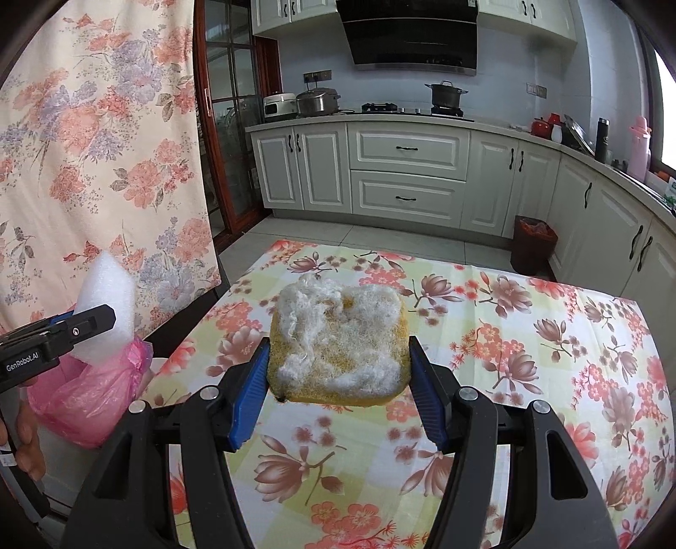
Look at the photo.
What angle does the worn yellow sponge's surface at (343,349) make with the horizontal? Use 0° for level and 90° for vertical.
20 degrees
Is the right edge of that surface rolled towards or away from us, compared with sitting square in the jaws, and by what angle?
0 degrees
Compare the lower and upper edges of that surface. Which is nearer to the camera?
lower
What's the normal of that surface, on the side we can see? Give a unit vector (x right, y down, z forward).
(0.00, -0.54, -0.84)
